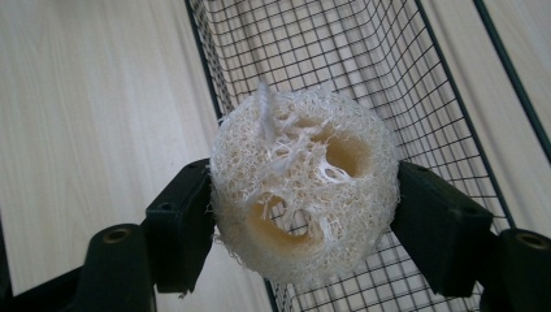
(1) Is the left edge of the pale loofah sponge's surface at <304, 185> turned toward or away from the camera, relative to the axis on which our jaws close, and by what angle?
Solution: 0 degrees
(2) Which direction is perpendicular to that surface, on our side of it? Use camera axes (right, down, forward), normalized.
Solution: [0.01, 0.01, -1.00]
